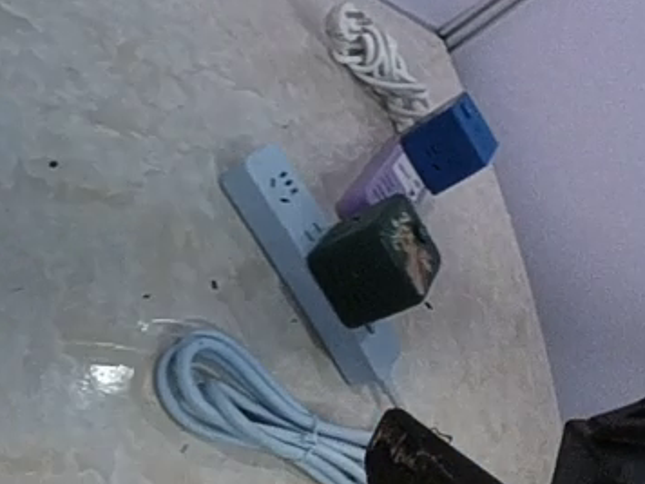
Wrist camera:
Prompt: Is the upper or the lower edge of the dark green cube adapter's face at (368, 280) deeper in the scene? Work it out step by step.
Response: Normal (right, down, forward): (-0.40, 0.41, -0.82)
Result: the lower edge

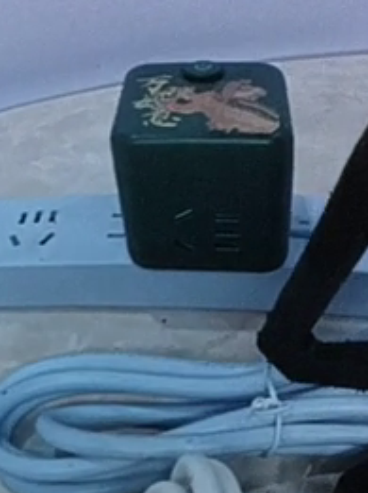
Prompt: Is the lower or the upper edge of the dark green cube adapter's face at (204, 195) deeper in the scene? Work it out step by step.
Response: Normal (right, down, forward): (-0.05, 0.67, -0.74)
Result: the lower edge

